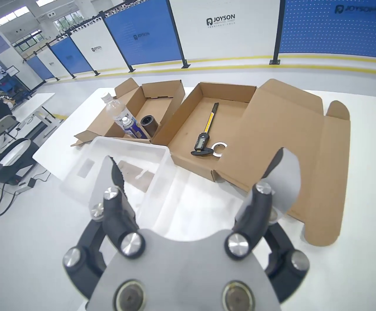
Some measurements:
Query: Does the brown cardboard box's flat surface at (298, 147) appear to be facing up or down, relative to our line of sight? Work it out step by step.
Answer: Normal (right, down, forward): (-0.03, -0.42, -0.90)
Result: Up
